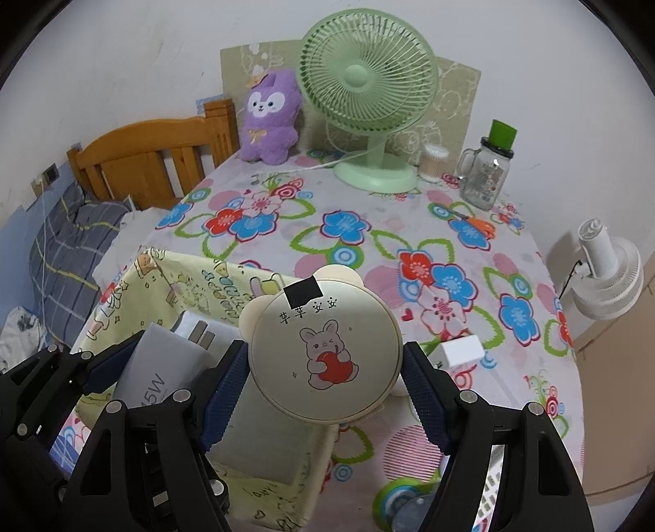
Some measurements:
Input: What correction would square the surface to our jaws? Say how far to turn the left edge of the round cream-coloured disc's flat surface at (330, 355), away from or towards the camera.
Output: turn it 1° towards the camera
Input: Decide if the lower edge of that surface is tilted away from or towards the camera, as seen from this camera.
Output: towards
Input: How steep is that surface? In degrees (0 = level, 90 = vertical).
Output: 11°
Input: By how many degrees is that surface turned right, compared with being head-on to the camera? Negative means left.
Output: 0
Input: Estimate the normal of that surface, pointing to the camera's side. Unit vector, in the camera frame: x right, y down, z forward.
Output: (-0.01, -0.53, -0.85)
